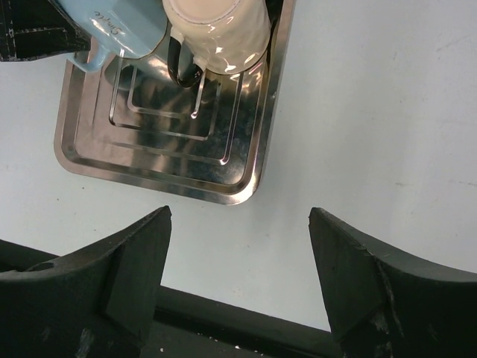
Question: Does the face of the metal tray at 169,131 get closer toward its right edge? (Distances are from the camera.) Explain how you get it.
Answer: Normal (right, down, forward): x=-0.21, y=-0.01, z=-0.98
Result: Yep

